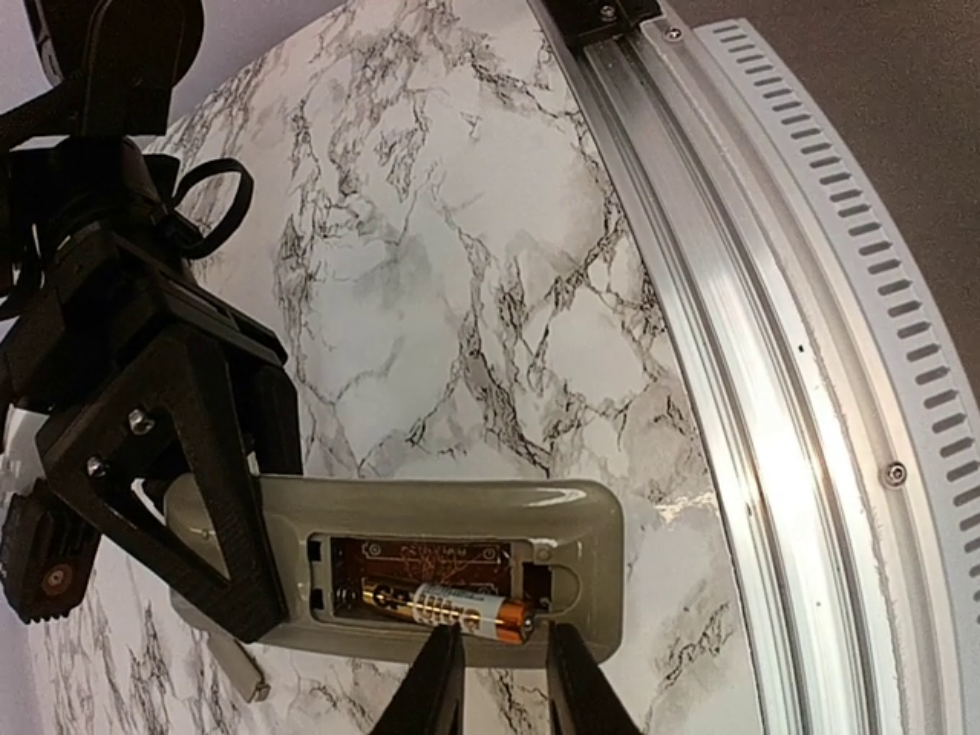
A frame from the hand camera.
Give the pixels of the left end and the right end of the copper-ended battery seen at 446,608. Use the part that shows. 360,588 and 533,623
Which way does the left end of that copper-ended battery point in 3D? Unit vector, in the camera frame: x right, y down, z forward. x=-0.95, y=-0.03, z=0.32
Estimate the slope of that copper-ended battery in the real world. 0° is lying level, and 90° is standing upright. 5 deg
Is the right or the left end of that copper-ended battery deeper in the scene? The left end
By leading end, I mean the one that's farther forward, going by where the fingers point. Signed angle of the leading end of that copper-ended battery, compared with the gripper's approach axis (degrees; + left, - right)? 73
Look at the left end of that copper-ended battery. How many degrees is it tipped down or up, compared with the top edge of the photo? 12 deg up
